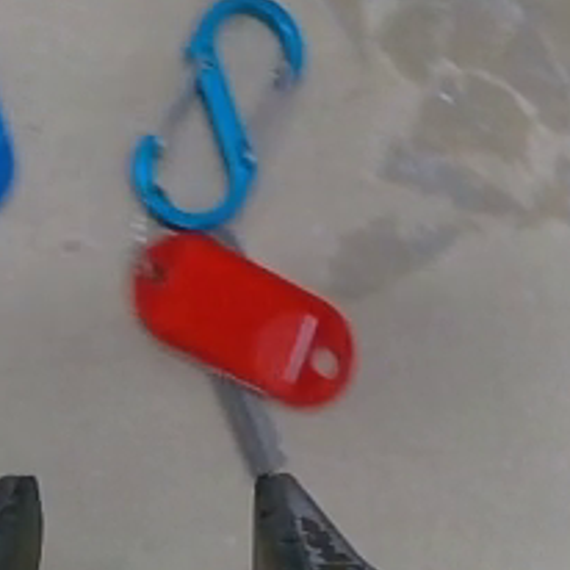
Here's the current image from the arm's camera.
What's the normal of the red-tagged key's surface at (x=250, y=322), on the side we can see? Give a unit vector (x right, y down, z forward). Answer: [0.46, -0.07, -0.88]
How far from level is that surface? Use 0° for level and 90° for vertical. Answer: 5 degrees
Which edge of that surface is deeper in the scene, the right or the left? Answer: the right edge
